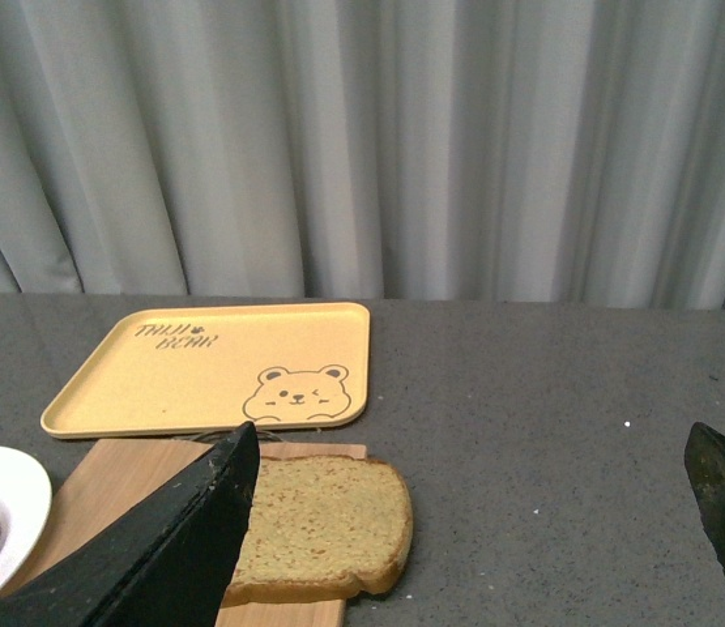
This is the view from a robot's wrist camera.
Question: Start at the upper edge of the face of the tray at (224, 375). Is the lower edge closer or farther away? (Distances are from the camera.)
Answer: closer

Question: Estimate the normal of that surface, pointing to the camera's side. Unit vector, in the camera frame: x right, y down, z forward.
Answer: x=-0.07, y=-0.87, z=-0.49

